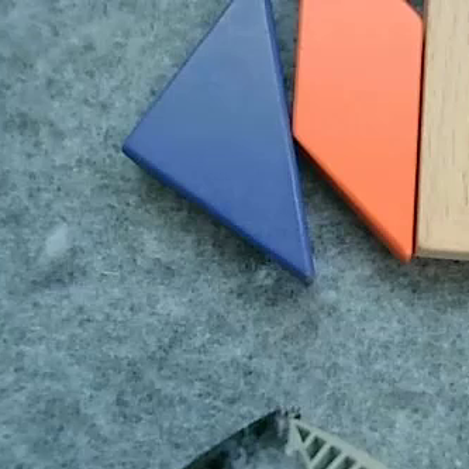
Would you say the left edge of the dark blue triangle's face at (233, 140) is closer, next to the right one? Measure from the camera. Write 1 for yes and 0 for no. 0
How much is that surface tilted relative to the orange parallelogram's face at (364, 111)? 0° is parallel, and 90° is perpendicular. 1 degree.
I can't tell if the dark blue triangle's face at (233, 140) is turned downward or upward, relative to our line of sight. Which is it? Up.
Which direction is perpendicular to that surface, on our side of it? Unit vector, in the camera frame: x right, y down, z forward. (-0.15, -0.25, -0.96)
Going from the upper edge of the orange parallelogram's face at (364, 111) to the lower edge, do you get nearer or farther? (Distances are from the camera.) Nearer.
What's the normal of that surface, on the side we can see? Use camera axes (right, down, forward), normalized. (-0.14, -0.22, -0.96)
